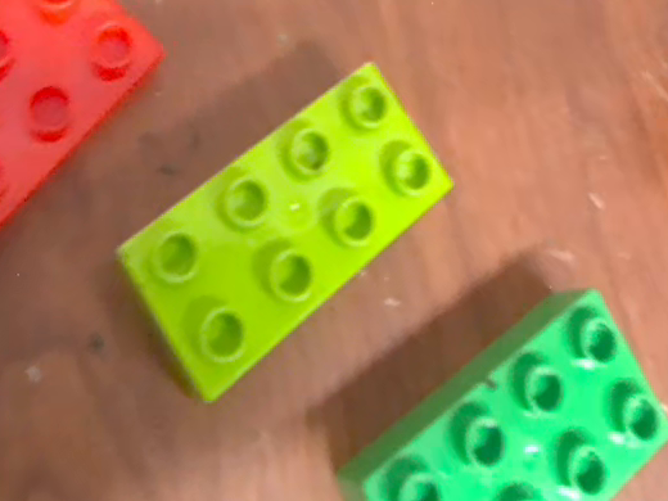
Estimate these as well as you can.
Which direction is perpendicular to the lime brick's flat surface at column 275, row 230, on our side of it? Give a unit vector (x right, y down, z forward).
x=0.26, y=-0.08, z=-0.96

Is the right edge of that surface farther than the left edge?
Yes

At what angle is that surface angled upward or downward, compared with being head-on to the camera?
6° up

